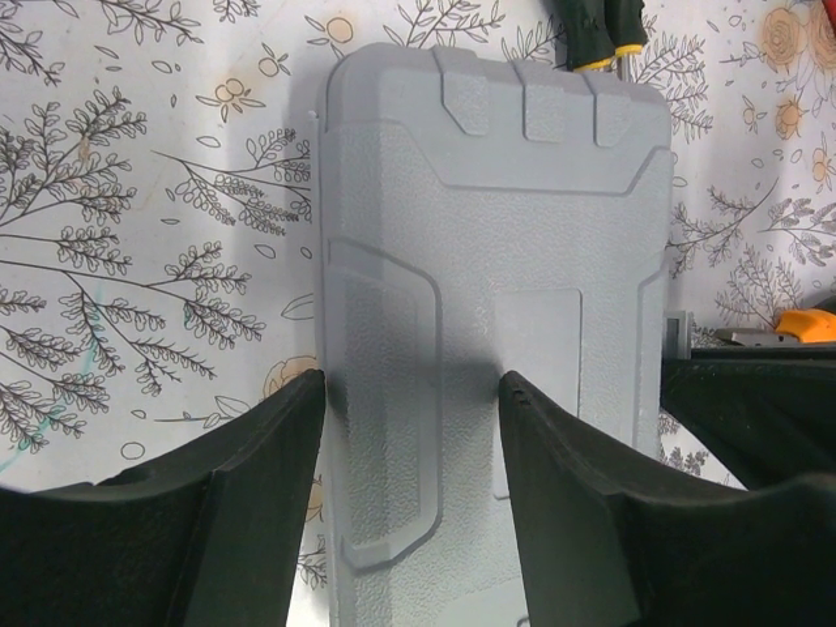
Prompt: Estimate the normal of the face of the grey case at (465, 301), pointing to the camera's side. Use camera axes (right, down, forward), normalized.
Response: [0.38, 0.10, -0.92]

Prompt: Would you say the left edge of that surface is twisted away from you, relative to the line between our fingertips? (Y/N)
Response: N

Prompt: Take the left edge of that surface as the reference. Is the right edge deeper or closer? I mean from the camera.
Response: Deeper

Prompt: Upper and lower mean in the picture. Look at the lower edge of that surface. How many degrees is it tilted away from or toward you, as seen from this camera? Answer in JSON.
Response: {"direction": "away", "degrees": 5}

